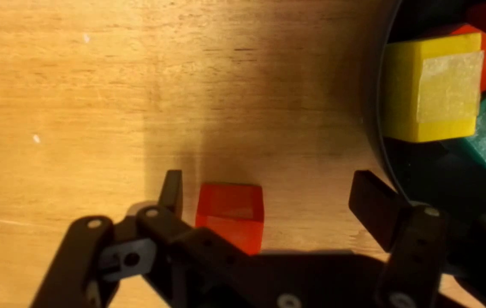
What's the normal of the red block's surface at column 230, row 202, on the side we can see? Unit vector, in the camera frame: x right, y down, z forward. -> (0.08, -0.85, -0.51)
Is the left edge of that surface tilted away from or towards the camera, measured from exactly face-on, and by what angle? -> 6° towards the camera
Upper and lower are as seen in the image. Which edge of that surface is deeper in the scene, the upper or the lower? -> the upper edge
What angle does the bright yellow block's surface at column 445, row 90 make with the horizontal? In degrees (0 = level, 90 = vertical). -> 2°
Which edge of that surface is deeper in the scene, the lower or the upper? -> the lower edge
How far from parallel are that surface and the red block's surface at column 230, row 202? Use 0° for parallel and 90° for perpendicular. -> 77°
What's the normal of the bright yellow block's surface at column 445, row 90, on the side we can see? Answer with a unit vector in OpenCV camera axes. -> (0.01, 0.31, -0.95)
